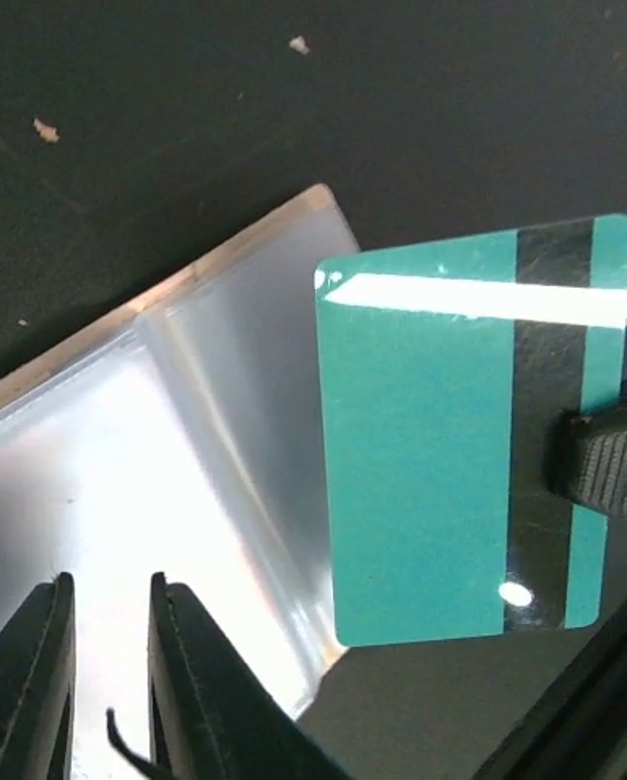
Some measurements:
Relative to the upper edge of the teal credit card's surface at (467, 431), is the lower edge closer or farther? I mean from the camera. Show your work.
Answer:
Normal (right, down, forward): [0.30, 0.24, -0.92]
Result: Farther.
